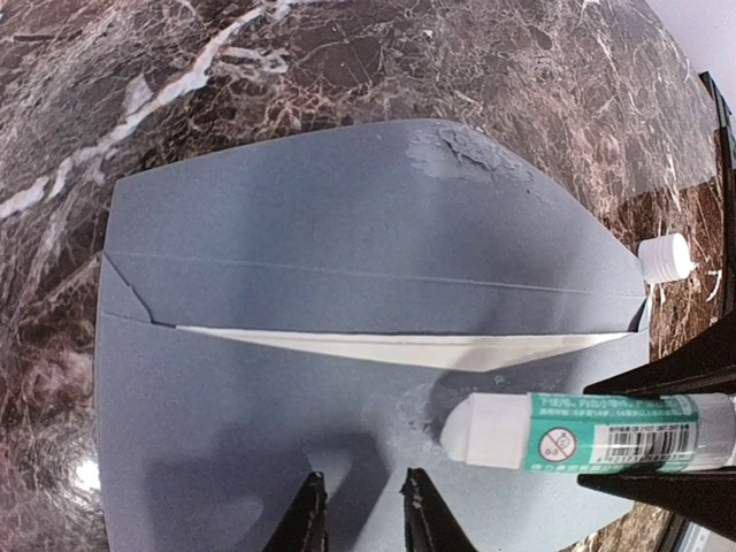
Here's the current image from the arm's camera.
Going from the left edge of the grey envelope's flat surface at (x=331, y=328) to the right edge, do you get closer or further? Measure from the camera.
Further.
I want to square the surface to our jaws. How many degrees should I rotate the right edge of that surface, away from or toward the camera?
Turn it toward the camera by 22°.
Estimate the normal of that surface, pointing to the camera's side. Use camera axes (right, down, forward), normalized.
[0.38, -0.14, -0.91]
